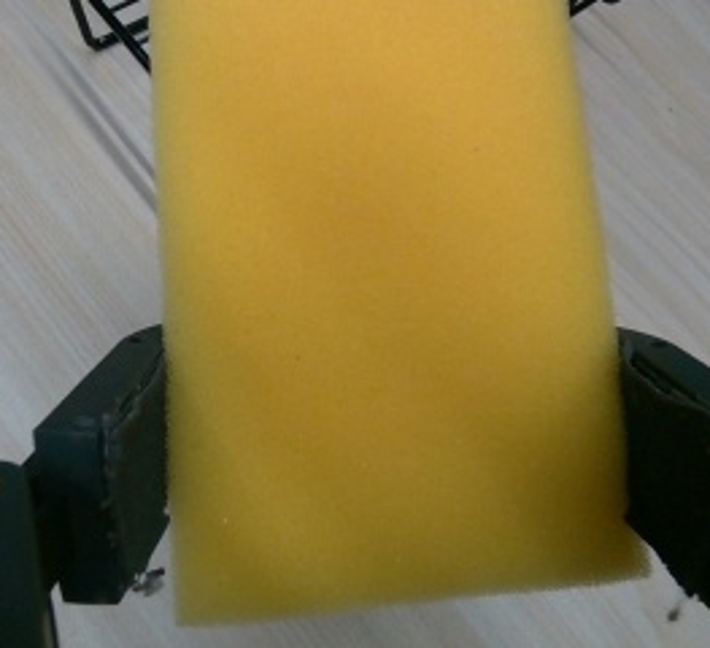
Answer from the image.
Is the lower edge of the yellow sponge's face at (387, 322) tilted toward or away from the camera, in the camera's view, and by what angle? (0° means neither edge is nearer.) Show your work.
Normal (right, down, forward): [0.04, -0.09, -1.00]
Result: 5° toward
